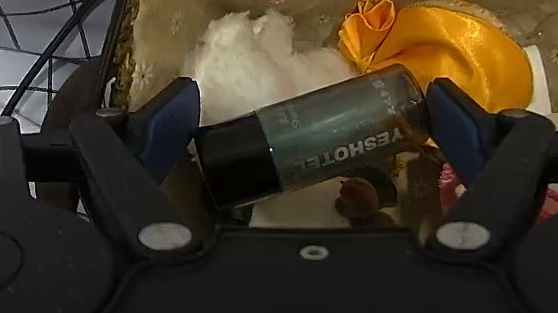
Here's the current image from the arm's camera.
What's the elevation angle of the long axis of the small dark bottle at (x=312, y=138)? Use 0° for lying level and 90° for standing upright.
1 degree
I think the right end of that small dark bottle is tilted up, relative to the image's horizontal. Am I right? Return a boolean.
true
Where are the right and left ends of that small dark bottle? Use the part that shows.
(x=423, y=95) and (x=200, y=175)
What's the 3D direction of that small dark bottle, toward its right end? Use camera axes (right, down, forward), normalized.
[0.94, -0.34, -0.01]
